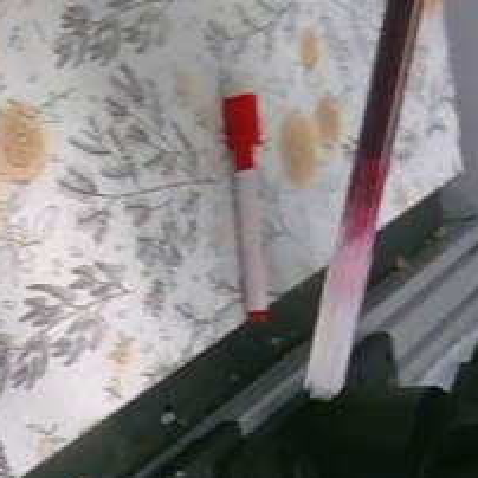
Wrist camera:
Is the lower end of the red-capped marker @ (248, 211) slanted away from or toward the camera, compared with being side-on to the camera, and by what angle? Away by 4 deg
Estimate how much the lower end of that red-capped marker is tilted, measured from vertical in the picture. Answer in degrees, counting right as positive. 4
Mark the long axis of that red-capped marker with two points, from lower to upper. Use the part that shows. (256, 321) and (239, 93)
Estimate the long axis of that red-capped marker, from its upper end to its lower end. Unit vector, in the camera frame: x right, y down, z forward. (0.11, 0.99, 0.09)
